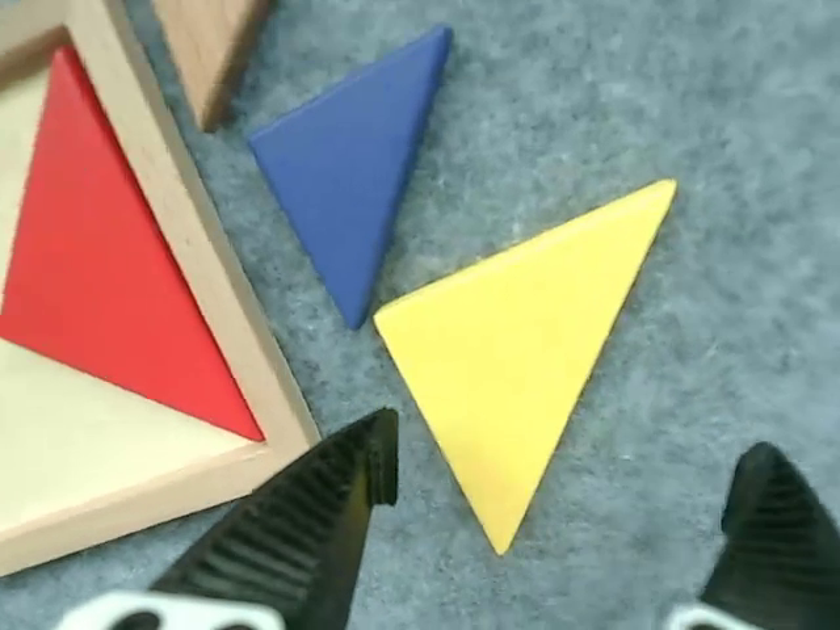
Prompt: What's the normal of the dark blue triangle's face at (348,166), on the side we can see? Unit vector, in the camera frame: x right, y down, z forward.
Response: (-0.13, 0.26, -0.96)

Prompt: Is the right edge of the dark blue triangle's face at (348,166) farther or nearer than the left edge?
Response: nearer

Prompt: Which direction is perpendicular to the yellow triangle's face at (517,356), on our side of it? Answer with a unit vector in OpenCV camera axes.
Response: (-0.16, 0.28, -0.95)

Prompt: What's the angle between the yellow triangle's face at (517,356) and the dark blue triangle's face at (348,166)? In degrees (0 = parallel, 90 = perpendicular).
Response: 2°

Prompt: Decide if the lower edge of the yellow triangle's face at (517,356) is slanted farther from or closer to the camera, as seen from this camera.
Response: farther

